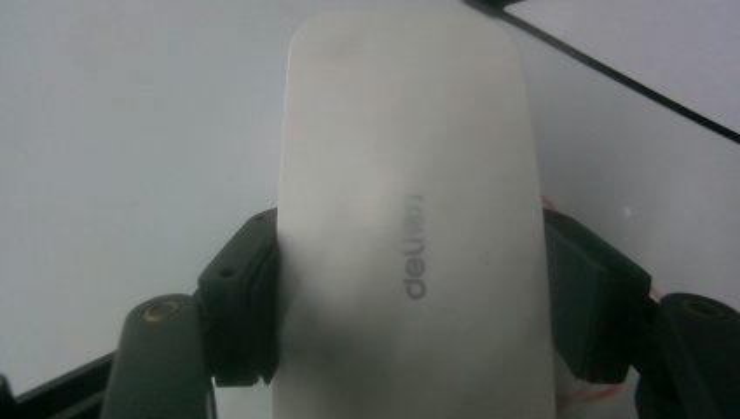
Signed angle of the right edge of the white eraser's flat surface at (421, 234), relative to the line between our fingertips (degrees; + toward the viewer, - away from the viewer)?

-1

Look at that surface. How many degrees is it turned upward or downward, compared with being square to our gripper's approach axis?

upward by 28°

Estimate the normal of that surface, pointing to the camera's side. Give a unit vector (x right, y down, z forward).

[0.01, -0.19, -0.98]

